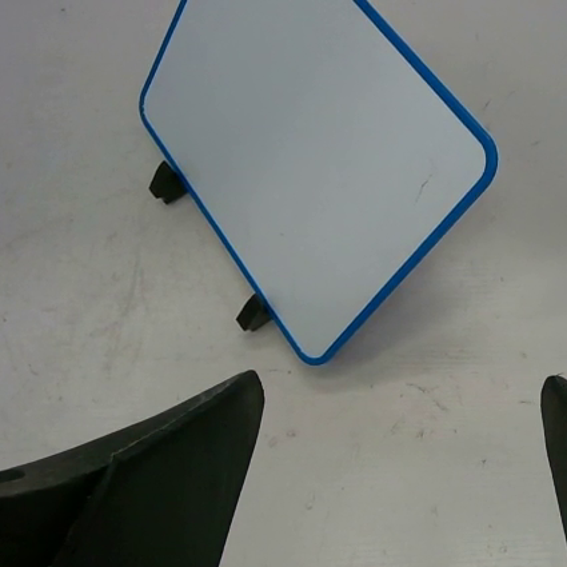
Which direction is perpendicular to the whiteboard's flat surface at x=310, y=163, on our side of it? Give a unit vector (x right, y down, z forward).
x=-0.72, y=0.07, z=-0.69
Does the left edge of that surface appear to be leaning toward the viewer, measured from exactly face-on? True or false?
false
